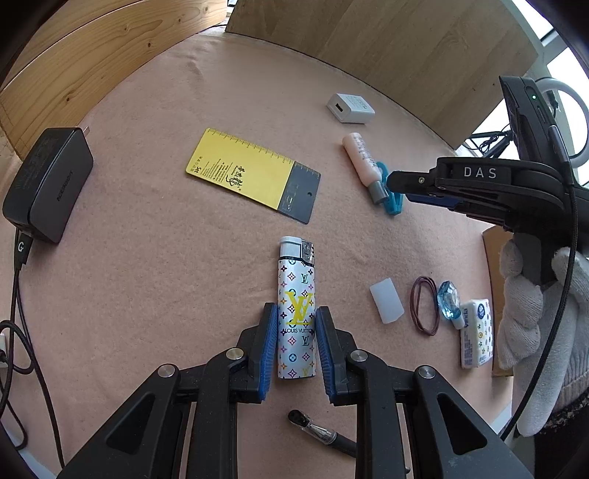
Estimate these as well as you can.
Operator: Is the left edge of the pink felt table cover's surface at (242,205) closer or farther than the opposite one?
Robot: closer
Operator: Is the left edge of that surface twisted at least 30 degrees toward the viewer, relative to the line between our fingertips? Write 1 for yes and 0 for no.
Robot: 0
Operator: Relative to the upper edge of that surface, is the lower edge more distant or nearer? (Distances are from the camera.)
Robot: nearer
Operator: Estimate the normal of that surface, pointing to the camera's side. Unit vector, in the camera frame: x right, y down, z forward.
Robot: (0.37, -0.37, -0.85)
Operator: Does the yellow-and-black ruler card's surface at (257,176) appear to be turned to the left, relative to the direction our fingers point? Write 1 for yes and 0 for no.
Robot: 0
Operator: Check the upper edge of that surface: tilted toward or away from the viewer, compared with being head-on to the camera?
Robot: away
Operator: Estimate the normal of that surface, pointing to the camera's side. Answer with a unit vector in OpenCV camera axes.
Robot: (0.39, -0.37, -0.85)
